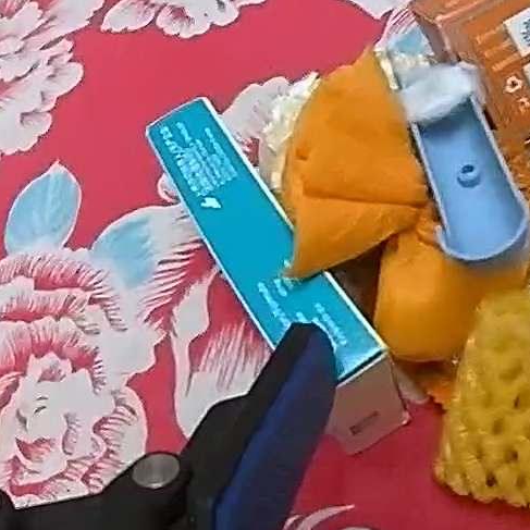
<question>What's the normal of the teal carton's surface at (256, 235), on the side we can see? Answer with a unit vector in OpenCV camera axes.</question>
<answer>x=-0.19, y=-0.50, z=-0.85</answer>
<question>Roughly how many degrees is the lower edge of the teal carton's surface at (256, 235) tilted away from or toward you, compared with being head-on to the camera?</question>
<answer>33° toward</answer>
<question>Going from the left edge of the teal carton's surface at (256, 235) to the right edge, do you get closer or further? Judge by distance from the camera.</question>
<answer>Closer</answer>
